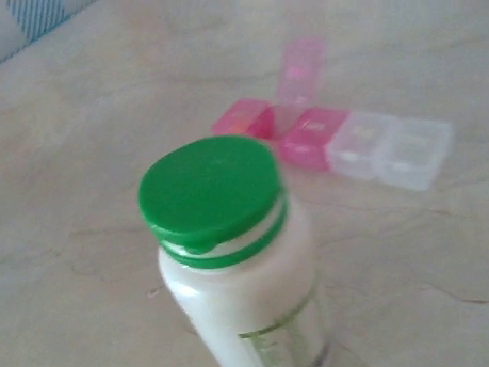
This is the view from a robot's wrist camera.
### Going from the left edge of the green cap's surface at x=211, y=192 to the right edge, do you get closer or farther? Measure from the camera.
closer

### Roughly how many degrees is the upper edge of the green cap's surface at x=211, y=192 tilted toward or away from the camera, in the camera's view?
47 degrees away from the camera

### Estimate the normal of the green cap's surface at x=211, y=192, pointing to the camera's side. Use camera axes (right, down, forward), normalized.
[-0.20, -0.72, -0.66]

